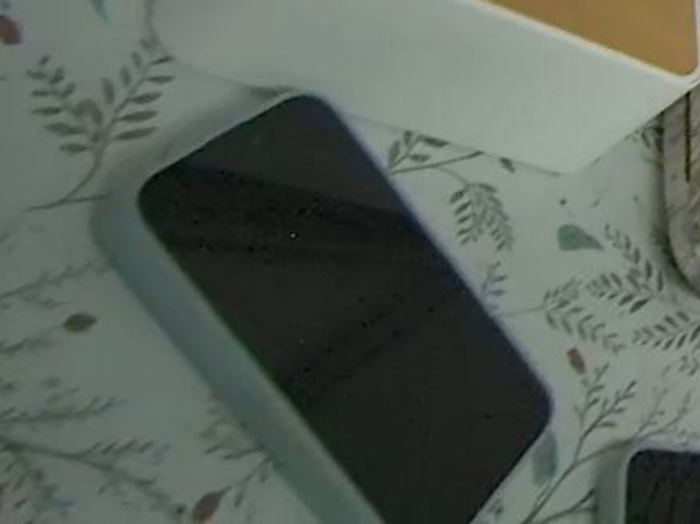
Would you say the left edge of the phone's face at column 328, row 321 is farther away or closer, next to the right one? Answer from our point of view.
Closer
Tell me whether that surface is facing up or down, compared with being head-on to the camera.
Up
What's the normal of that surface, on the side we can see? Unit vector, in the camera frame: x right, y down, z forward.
x=0.63, y=-0.43, z=-0.65
